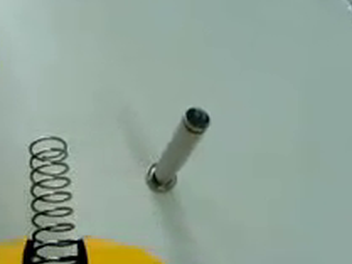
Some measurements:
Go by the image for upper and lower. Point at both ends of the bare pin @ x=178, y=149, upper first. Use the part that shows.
x=203, y=109 and x=153, y=188
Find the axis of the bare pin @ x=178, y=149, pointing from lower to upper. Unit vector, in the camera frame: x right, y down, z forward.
[0.30, -0.54, -0.79]
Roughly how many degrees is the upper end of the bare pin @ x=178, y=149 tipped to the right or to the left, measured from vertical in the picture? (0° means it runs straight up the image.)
32 degrees right
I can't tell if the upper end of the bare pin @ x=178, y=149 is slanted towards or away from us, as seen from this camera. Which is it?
towards
